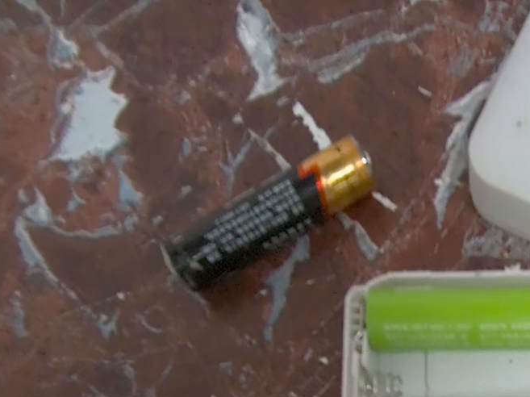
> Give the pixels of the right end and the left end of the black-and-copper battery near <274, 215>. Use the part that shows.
<369, 158> and <175, 275>
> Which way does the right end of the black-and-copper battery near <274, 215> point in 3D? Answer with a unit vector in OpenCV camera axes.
x=0.85, y=-0.52, z=-0.06
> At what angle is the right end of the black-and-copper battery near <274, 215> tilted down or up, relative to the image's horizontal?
31° up.
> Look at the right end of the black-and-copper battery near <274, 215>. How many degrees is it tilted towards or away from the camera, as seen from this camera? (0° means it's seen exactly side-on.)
3° towards.
